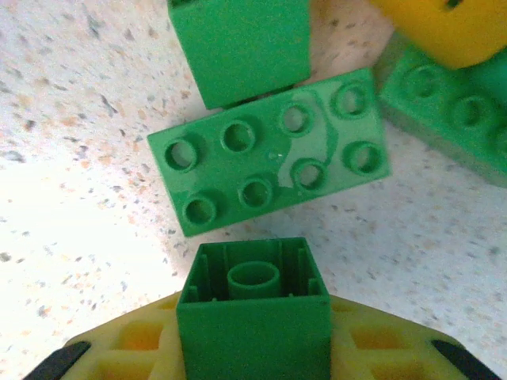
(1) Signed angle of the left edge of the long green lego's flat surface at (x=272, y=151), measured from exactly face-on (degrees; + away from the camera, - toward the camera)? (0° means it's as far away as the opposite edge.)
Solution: -6
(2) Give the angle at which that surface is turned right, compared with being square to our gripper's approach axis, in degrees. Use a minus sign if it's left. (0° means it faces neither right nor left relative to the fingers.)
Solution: 4
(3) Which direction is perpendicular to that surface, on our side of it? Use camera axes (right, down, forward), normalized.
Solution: [0.05, 0.20, -0.98]
